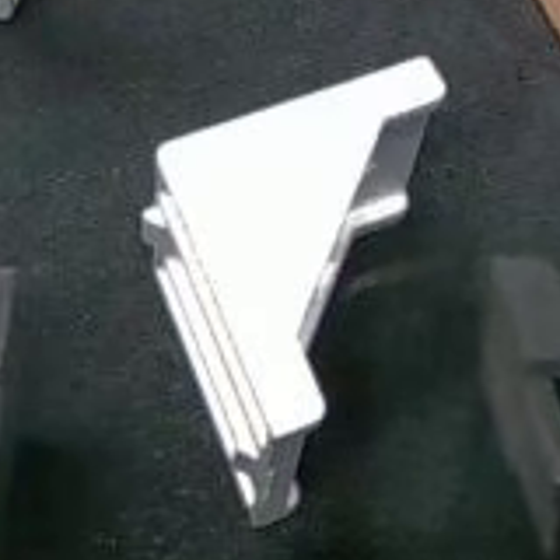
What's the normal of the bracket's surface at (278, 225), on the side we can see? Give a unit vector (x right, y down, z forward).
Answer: x=0.08, y=-0.44, z=-0.89
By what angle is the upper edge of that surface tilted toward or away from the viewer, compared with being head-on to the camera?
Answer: away from the viewer by 28°
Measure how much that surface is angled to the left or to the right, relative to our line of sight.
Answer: to the right by 5°
